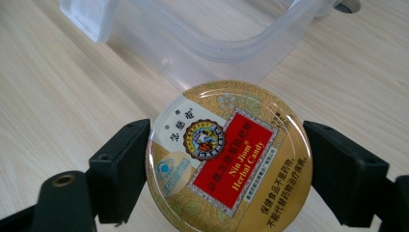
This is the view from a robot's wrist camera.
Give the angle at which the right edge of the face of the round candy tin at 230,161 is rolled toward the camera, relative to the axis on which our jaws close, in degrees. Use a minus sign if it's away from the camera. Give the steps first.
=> Normal (right, down, forward): [0.00, -0.22, -0.98]
Line between the fingertips: [1.00, 0.01, 0.01]
Result: 0
